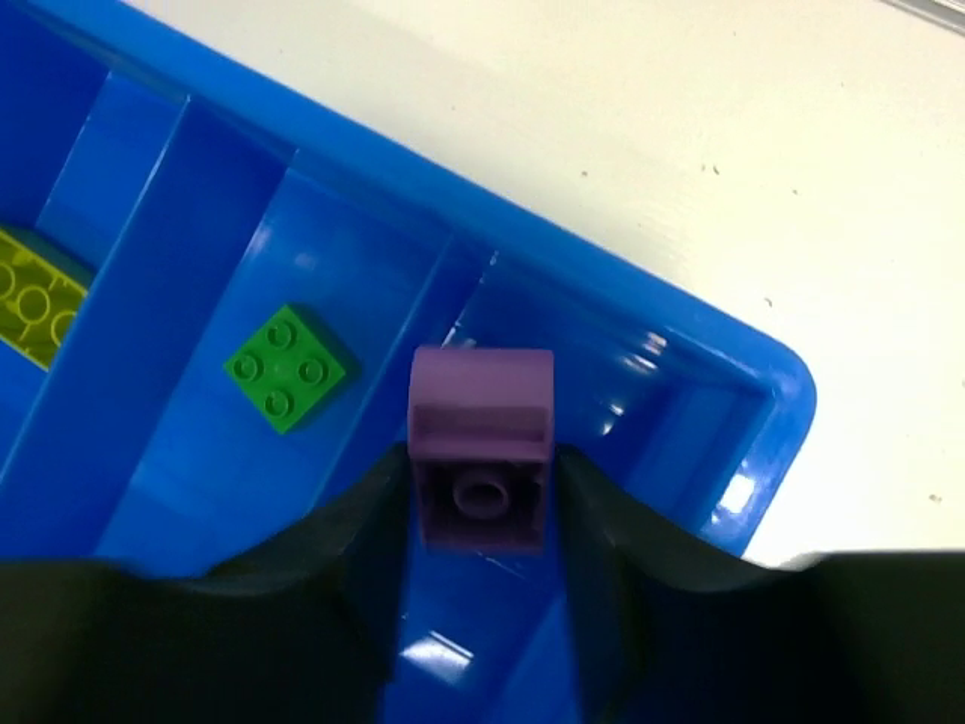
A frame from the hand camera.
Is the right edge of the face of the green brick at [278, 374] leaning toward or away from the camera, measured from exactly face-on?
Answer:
toward
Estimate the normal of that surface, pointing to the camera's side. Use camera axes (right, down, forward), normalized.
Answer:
x=-0.10, y=0.00, z=-1.00
